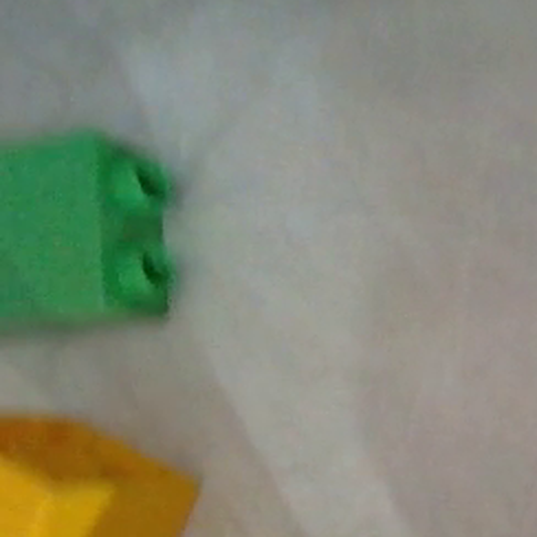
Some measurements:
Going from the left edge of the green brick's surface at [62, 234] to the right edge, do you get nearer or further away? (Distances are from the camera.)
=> Nearer.
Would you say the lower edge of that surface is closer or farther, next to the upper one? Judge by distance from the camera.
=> Closer.
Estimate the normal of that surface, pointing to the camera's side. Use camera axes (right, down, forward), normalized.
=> [-0.53, -0.18, -0.83]
